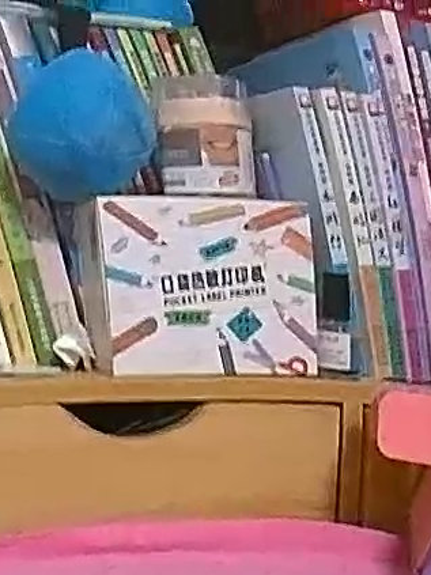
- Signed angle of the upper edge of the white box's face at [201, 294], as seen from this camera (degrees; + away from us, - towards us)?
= 2
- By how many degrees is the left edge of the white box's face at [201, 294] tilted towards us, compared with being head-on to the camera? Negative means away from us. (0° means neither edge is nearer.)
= 19
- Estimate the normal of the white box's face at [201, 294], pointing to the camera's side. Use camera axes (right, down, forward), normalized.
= (0.33, -0.03, -0.94)
